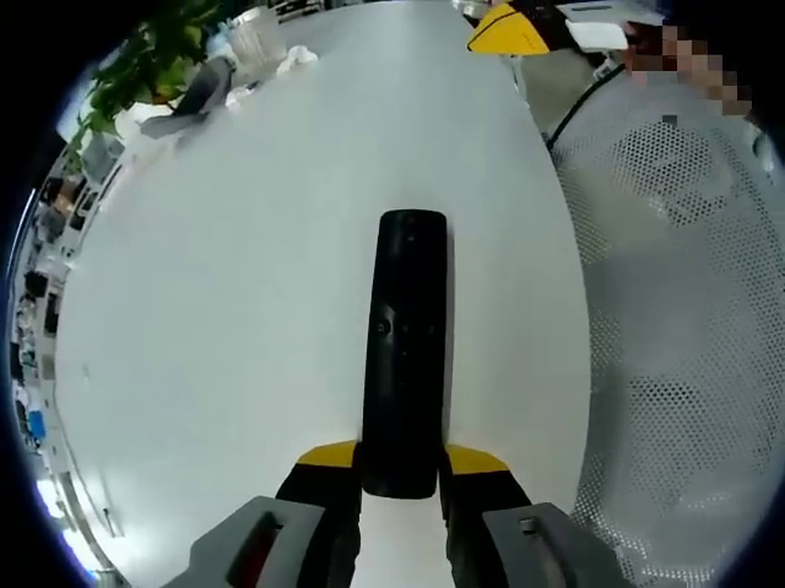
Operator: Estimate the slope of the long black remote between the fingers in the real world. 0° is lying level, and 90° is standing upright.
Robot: 2°
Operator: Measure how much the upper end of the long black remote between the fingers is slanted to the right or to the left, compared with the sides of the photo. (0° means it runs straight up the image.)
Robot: To the right by 4°
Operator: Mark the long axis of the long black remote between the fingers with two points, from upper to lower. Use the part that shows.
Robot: <417, 210> and <396, 498>
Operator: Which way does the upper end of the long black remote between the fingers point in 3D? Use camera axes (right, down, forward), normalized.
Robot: [0.08, -0.97, 0.24]
